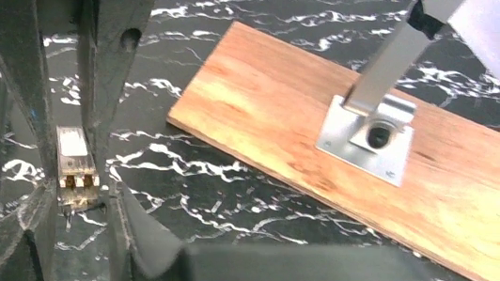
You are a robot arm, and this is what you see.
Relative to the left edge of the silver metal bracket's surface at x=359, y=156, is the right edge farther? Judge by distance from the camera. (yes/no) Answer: yes
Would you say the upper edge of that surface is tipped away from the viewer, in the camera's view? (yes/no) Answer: yes
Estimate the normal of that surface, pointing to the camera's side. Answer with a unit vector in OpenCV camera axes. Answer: (0.31, -0.54, -0.78)
